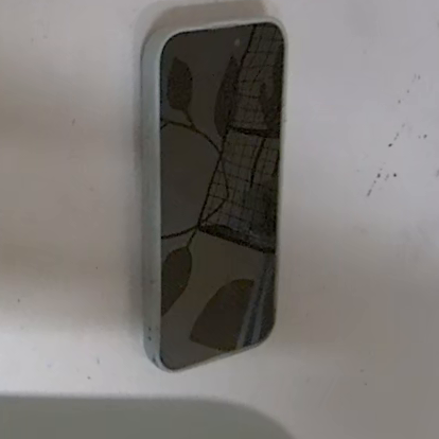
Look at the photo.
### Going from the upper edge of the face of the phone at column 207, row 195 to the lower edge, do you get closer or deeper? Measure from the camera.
Deeper.

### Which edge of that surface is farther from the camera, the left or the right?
The right edge.

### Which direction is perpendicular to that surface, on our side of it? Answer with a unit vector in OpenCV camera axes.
[0.66, 0.20, -0.72]

